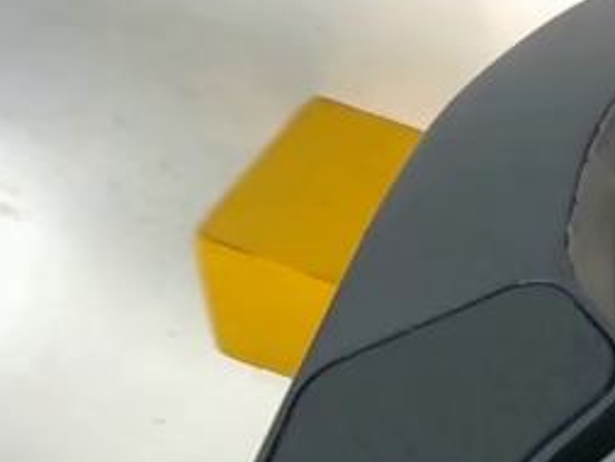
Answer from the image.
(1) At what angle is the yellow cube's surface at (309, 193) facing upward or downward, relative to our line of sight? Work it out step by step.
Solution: Normal (right, down, forward): [-0.09, -0.58, -0.81]
Result: upward by 38°
